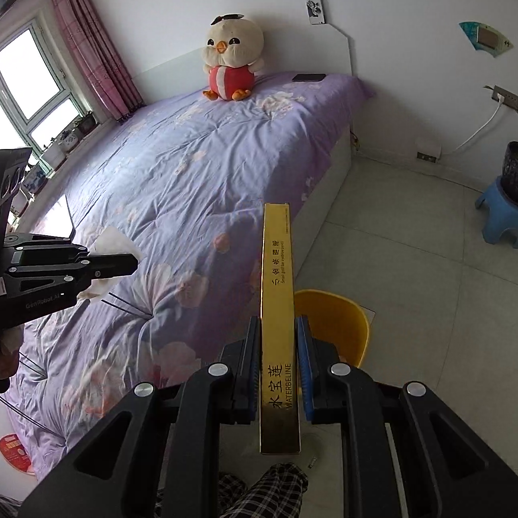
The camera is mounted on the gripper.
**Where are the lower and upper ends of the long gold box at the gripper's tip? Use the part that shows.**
(280, 454) and (278, 202)

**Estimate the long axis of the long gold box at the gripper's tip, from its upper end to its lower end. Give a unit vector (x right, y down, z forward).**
x=-0.04, y=0.81, z=-0.58

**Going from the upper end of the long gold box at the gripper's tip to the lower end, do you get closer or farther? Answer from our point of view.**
Closer.

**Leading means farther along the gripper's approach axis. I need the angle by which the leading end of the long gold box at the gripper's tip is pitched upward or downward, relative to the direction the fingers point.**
40 degrees upward.

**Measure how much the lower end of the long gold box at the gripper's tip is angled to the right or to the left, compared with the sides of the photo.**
1 degree to the right.

